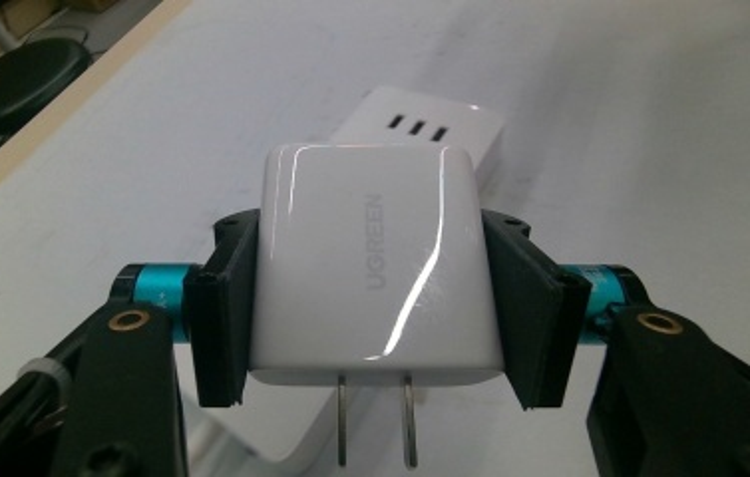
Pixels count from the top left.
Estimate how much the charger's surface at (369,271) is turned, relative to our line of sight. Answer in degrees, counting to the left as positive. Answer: -1
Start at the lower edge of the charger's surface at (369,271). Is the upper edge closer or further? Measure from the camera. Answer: further
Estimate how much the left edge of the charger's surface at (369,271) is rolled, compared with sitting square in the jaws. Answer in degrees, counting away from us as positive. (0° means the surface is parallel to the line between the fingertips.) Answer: 4
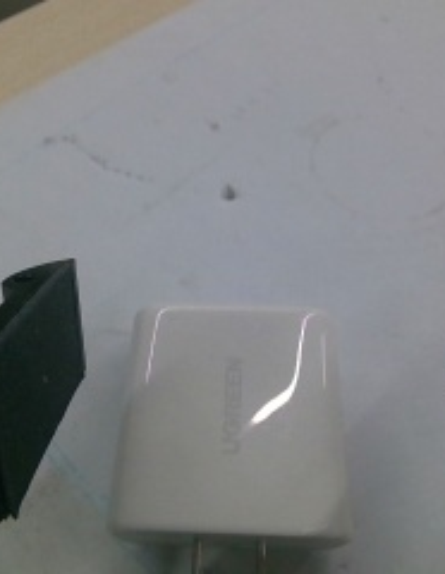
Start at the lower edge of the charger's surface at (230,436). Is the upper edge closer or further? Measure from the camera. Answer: further
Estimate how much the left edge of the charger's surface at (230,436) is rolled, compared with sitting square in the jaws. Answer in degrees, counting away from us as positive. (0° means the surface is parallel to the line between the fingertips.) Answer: 0
